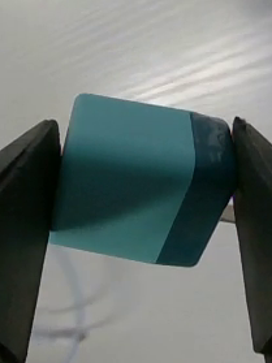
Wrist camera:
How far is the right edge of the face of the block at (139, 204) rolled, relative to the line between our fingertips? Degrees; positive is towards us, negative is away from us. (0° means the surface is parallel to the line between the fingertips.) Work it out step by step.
Normal (right, down, forward): (0.00, 0.64, -0.77)
Line between the fingertips: (1.00, 0.01, -0.06)
Result: -3
